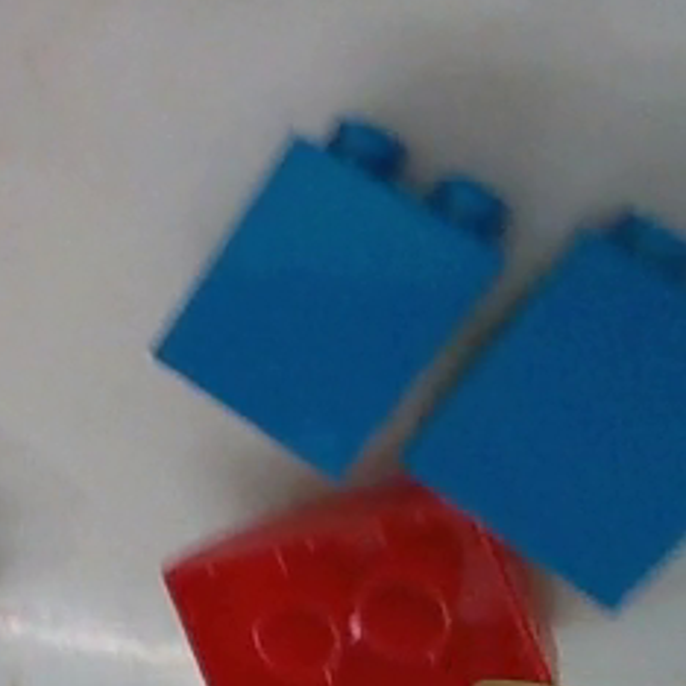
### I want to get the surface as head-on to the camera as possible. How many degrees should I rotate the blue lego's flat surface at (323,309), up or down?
turn it up by 7 degrees

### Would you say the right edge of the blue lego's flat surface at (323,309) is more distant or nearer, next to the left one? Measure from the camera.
nearer

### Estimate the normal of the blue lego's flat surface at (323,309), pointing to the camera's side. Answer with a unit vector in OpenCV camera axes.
[-0.15, 0.14, -0.98]

